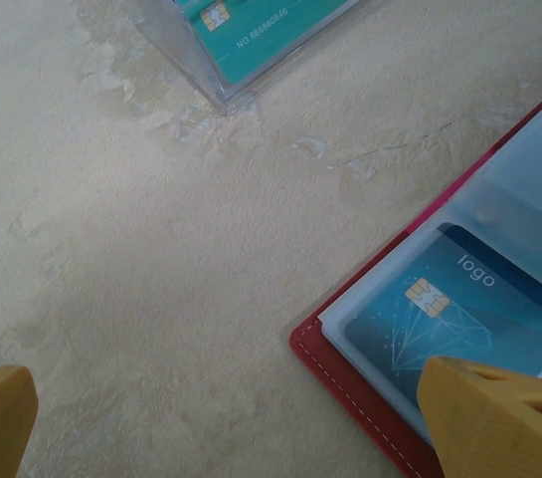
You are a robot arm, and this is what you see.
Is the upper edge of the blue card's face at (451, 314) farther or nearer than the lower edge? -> farther
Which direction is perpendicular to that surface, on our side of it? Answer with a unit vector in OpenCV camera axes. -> (-0.12, -0.39, -0.91)
